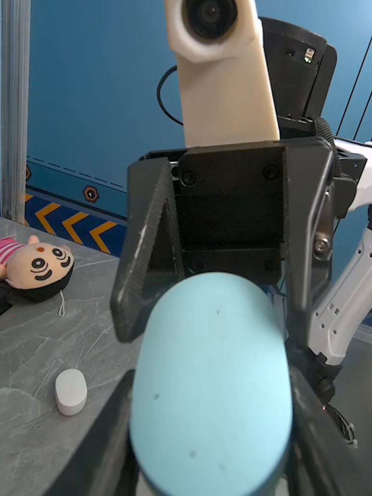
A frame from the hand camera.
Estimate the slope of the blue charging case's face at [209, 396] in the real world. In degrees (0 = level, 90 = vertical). 25 degrees
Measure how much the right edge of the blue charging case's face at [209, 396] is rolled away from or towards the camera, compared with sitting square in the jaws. 1 degree towards the camera
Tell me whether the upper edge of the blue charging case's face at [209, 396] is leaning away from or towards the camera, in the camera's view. away from the camera
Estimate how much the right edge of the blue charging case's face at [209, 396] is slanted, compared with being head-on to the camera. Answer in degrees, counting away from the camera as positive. -1
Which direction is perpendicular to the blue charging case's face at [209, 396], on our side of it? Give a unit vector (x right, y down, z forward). [-0.07, -0.65, -0.76]
